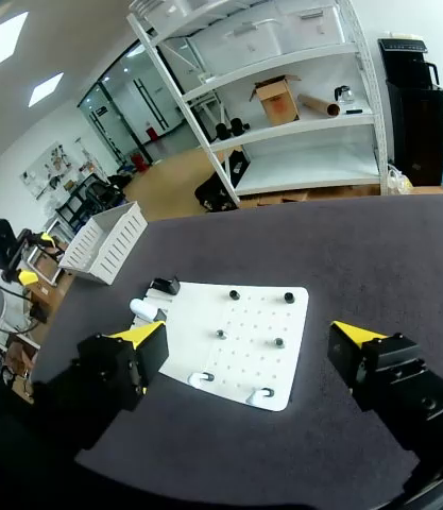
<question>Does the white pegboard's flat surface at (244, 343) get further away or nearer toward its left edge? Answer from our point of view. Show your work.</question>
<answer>Normal (right, down, forward): (-0.45, -0.61, -0.65)
Result: Further away</answer>
